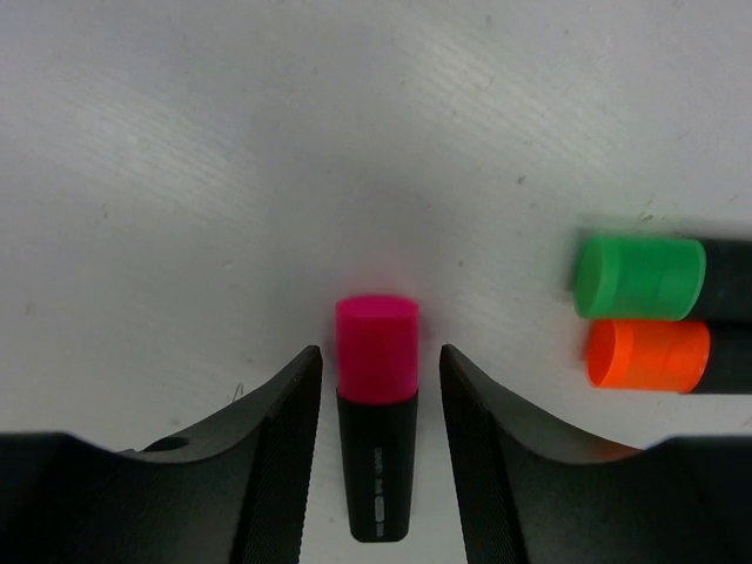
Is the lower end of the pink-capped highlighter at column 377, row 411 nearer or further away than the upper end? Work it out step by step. Ends: lower column 380, row 541; upper column 374, row 295
Axis, upper to lower (right, down, forward): x=0.02, y=0.91, z=0.40
Result: Further away.
